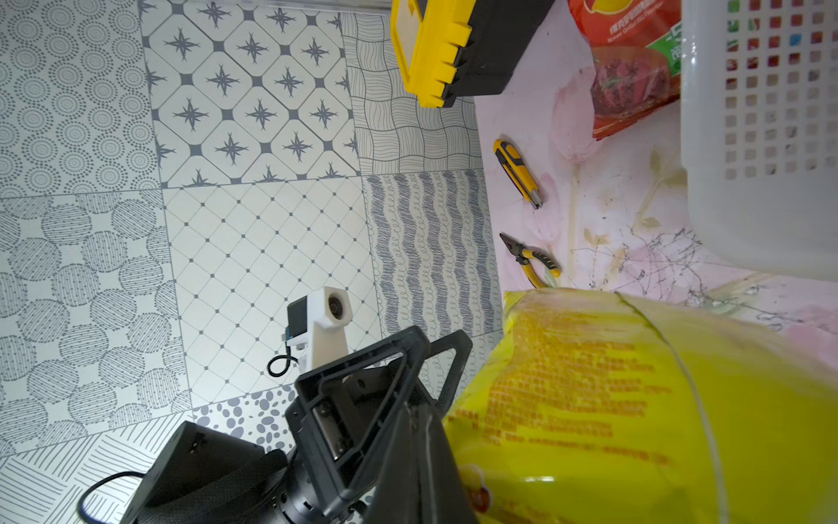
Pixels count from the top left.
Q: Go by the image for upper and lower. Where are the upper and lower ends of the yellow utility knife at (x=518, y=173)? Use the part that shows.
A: (x=498, y=139) and (x=539, y=208)
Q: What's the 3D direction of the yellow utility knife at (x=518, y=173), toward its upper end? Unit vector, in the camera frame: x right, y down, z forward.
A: [-0.32, -0.85, 0.42]
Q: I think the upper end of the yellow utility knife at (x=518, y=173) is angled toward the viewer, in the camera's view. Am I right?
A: No.
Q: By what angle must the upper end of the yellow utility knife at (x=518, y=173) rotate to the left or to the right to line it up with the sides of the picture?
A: Turn it 31 deg to the right.
